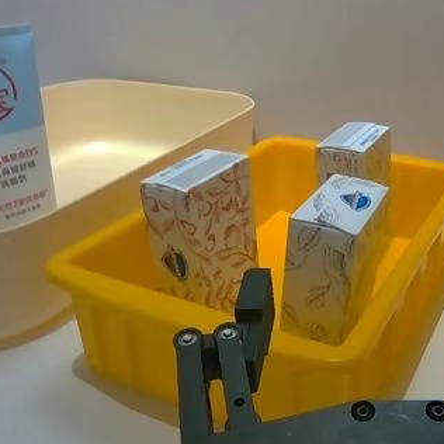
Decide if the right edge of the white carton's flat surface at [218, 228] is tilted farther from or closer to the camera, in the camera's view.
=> Farther.
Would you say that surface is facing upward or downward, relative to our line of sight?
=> Down.
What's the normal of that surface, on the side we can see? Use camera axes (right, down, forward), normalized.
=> [0.79, 0.18, -0.59]
